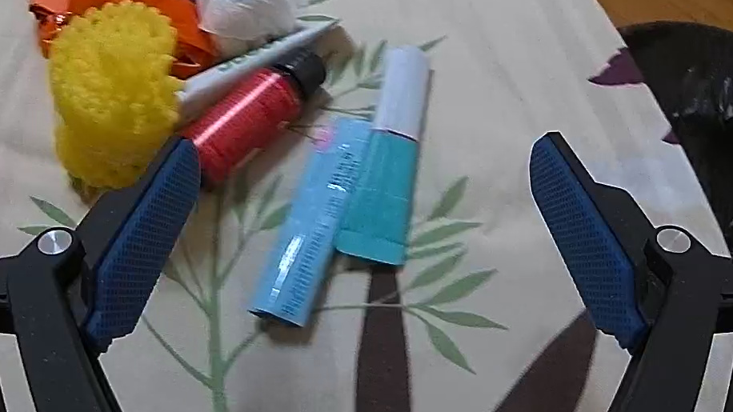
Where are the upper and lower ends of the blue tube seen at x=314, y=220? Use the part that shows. x=353, y=115 and x=275, y=323
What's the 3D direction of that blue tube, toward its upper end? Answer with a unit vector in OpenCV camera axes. x=0.24, y=-0.82, z=0.52
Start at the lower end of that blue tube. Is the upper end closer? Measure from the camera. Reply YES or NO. NO
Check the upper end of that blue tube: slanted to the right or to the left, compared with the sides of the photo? Right.
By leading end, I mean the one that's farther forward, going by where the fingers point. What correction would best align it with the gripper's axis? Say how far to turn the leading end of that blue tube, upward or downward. Turn it 20 degrees down.
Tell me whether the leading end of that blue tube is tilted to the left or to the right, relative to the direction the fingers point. Right.
